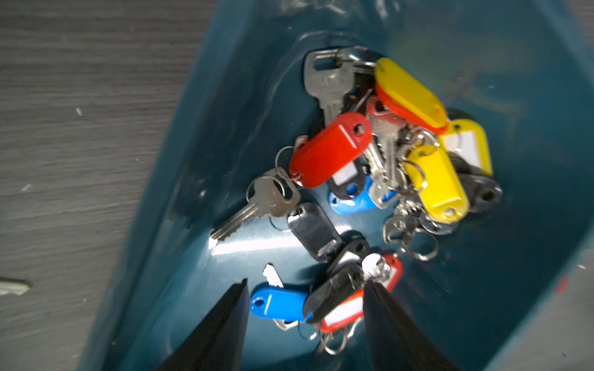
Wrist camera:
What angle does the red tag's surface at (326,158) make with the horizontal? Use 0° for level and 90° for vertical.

17 deg

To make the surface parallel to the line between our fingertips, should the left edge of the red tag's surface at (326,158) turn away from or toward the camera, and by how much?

Turn it 5 deg toward the camera

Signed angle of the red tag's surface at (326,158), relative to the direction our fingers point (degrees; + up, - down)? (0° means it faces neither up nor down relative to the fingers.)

5

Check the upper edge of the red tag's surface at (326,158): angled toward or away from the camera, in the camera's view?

Toward the camera

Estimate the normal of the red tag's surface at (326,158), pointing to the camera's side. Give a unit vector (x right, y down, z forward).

(-0.10, 0.40, -0.91)

